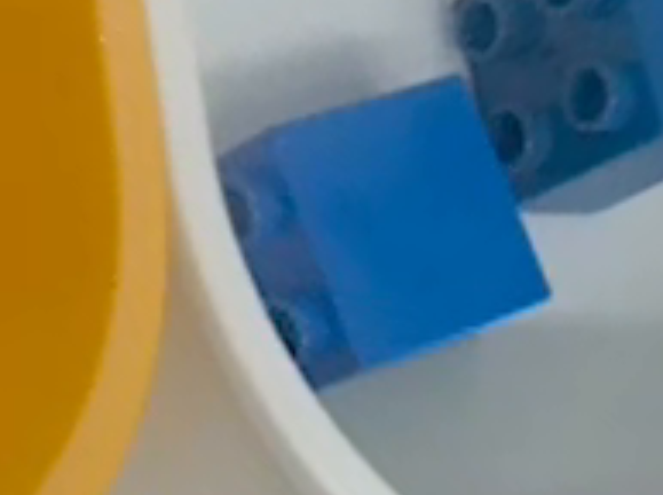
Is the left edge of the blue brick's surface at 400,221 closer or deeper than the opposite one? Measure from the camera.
closer
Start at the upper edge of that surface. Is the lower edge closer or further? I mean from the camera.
closer
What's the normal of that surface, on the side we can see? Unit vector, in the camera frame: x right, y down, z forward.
(0.61, -0.29, -0.73)
